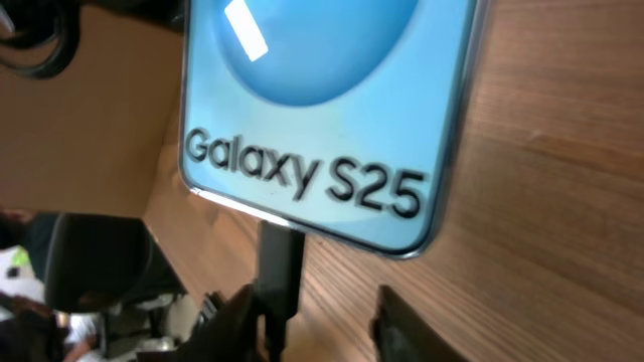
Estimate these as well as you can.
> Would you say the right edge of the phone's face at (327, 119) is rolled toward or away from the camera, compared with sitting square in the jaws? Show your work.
Normal (right, down, forward): [-0.47, 0.11, -0.88]
Line between the fingertips: [1.00, 0.01, 0.00]
Result: Toward the camera
